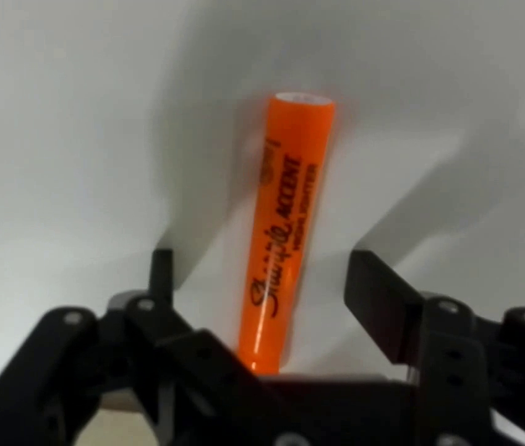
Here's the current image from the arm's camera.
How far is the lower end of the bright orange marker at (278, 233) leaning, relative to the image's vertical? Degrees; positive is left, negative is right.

9

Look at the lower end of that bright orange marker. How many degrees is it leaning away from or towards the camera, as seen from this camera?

28° away.

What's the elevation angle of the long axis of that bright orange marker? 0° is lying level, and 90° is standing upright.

0°.

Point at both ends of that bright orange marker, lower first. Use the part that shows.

(255, 373) and (302, 92)

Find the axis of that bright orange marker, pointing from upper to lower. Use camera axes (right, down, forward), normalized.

[-0.13, 0.90, 0.41]

